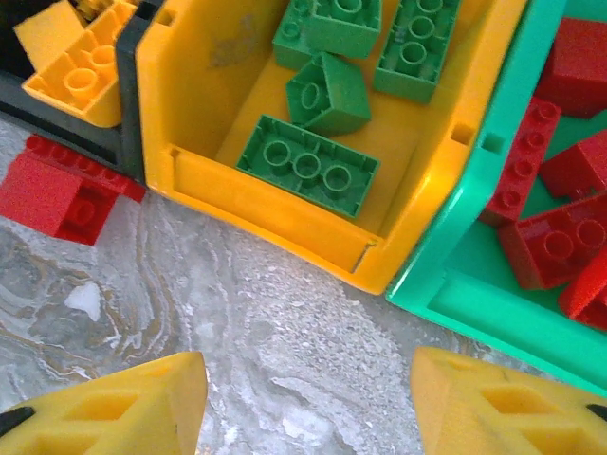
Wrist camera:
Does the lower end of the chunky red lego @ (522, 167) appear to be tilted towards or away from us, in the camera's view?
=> Towards.
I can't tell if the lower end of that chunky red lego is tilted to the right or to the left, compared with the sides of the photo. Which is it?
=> Left.
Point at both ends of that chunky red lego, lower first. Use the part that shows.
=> (497, 226) and (550, 101)
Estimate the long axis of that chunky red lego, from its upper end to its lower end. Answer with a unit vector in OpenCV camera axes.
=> x=-0.46, y=0.88, z=-0.15
